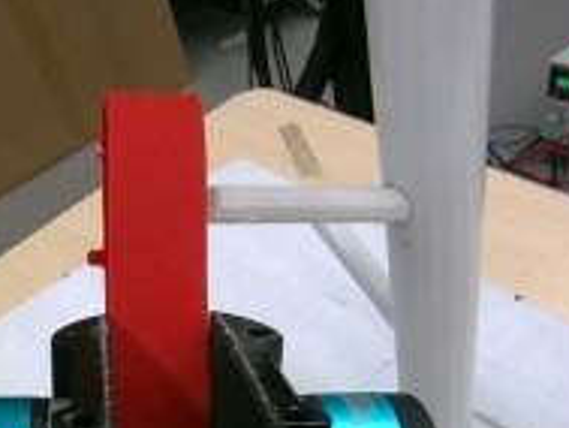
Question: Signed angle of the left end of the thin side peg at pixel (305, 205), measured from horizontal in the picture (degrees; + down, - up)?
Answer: 0

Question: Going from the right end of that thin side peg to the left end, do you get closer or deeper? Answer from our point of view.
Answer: closer

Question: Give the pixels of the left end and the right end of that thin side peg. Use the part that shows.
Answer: (208, 205) and (409, 204)

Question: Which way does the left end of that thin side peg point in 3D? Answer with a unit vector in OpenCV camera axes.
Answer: x=-0.88, y=-0.01, z=-0.47

